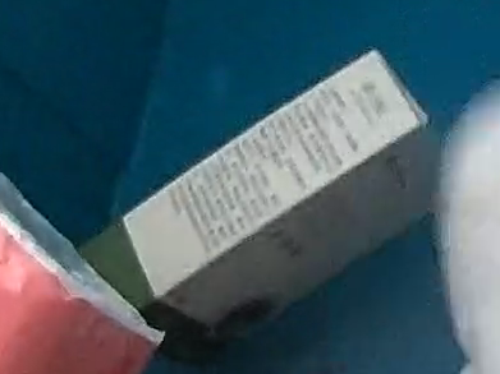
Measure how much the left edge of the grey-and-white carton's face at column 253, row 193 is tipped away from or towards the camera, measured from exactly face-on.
away from the camera by 22°
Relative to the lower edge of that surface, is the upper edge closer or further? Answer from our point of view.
further
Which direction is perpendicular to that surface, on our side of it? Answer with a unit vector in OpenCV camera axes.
x=-0.37, y=-0.30, z=-0.88
